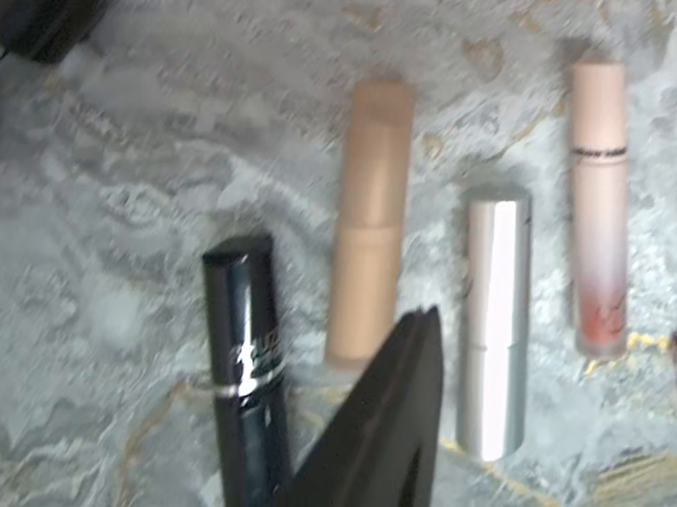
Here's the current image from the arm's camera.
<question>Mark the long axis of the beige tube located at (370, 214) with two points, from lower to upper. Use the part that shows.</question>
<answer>(355, 368) and (383, 80)</answer>
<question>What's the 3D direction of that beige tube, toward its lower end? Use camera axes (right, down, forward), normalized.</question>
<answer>[-0.04, 0.96, 0.29]</answer>
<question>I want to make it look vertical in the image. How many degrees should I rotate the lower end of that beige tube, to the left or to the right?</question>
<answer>turn it right by 6°</answer>
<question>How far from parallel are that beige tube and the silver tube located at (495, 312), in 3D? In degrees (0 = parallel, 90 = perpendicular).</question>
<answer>4°</answer>
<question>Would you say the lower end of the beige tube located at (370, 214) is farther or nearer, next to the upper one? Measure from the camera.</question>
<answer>farther</answer>
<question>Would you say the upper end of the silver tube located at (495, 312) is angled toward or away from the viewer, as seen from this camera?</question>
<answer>toward</answer>
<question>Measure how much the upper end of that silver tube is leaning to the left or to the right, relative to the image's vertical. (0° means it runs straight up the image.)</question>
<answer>right by 2°</answer>
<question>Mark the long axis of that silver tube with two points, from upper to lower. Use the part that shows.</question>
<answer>(499, 187) and (491, 460)</answer>
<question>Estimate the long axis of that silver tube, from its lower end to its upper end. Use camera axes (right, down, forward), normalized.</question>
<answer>[-0.02, -0.95, -0.32]</answer>
